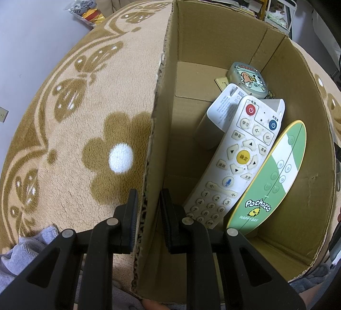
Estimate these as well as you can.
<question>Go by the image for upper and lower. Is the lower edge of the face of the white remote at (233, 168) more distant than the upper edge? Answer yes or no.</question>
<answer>Yes</answer>
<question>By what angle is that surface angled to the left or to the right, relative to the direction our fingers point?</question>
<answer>14 degrees to the left</answer>
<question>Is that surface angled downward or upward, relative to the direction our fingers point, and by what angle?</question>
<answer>6 degrees downward</answer>
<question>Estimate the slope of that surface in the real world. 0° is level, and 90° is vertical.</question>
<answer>33 degrees</answer>
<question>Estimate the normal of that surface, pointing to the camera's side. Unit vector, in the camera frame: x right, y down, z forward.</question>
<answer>(-0.10, 0.35, -0.93)</answer>
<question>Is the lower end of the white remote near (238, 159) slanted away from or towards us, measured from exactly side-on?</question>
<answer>Away from us</answer>
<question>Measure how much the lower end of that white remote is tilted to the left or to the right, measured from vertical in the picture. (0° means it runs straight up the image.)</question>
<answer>30 degrees to the left</answer>
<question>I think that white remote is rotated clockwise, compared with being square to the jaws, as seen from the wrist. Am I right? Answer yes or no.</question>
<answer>Yes</answer>
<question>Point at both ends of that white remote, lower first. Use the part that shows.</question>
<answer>(194, 221) and (268, 91)</answer>
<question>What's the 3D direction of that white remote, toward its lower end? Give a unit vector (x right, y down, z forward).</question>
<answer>(-0.40, 0.85, 0.35)</answer>
